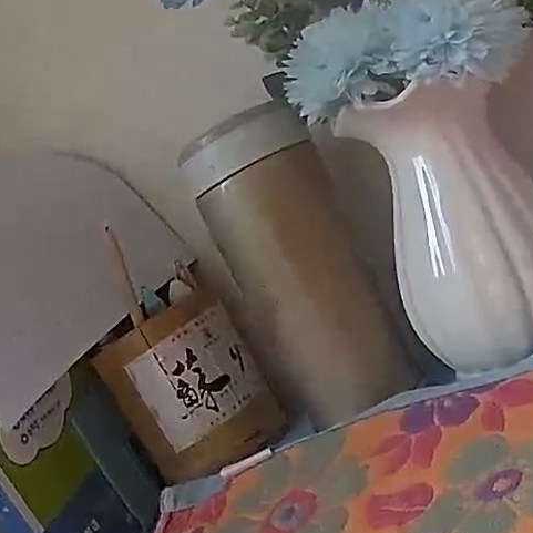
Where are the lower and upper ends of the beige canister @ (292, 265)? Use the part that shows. (360, 416) and (231, 117)
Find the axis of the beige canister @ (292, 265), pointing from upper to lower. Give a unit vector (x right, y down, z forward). [0.43, 0.90, 0.09]
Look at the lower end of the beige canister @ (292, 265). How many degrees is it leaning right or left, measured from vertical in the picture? 23° right
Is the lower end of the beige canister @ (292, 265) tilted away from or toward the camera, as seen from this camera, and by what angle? 7° away from the camera
